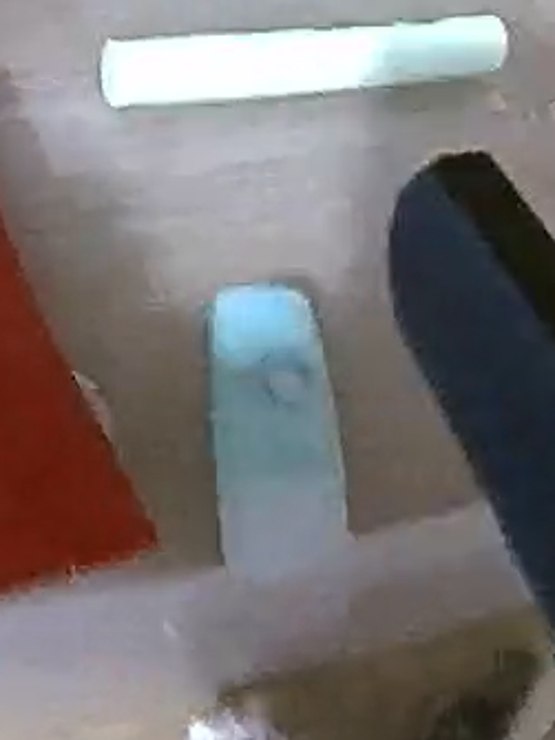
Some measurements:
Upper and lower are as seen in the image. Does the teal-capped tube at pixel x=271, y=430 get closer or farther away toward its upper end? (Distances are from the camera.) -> farther away
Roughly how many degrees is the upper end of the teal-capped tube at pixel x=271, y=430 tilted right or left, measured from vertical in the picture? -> 7 deg left
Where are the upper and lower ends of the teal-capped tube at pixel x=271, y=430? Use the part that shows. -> x=253, y=283 and x=287, y=576
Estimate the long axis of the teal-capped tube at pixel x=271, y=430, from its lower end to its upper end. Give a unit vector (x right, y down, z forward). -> x=-0.14, y=-0.91, z=0.40
